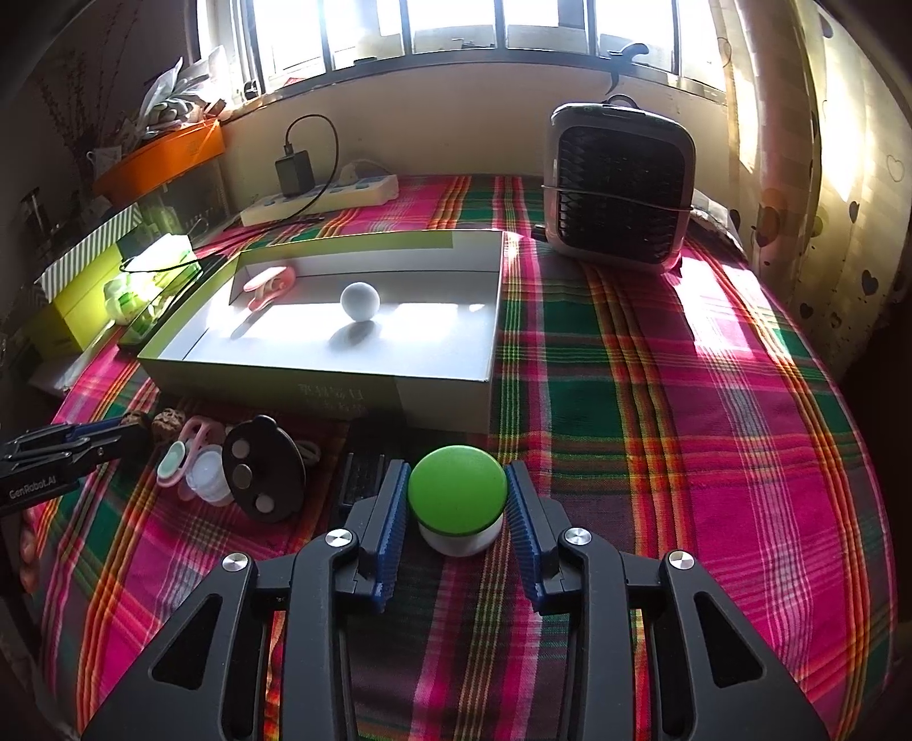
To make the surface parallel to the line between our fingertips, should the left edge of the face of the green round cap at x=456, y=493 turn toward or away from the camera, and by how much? Turn it 4 degrees toward the camera
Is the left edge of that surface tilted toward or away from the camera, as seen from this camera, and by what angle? 4 degrees away from the camera
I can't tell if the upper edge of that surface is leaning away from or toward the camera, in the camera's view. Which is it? Away from the camera
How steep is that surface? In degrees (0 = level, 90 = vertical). 6 degrees
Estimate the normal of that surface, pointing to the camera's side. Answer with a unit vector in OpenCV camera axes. [-0.07, -0.62, -0.78]
